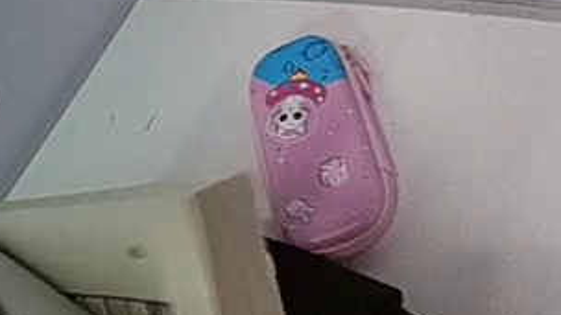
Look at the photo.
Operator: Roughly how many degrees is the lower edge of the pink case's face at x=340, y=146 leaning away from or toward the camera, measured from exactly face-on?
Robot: 34 degrees toward
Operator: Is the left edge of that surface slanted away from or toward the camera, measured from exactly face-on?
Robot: away
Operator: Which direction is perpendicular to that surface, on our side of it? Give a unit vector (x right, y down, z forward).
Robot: x=-0.32, y=-0.53, z=-0.79
